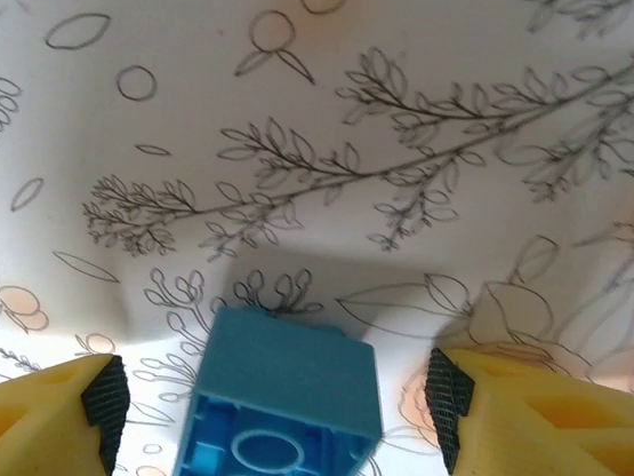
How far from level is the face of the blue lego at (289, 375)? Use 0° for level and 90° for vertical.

88 degrees

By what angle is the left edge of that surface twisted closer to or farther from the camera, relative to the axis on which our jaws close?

11 degrees closer

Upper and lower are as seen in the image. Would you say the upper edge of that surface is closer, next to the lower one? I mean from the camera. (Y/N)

N

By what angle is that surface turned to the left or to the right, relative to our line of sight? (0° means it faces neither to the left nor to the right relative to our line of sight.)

15 degrees right

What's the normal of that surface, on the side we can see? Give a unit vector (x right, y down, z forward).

[0.23, -0.81, -0.54]

